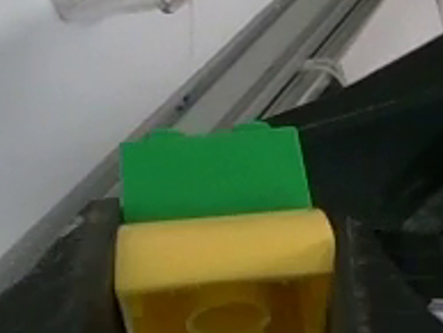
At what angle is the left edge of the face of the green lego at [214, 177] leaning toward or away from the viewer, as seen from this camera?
0°
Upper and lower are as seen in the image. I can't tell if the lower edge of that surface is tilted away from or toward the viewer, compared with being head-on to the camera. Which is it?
toward the viewer
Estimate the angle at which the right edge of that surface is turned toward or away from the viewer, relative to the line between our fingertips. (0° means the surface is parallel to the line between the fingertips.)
2° away from the viewer
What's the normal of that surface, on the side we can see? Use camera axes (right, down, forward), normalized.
[0.00, -0.60, -0.80]
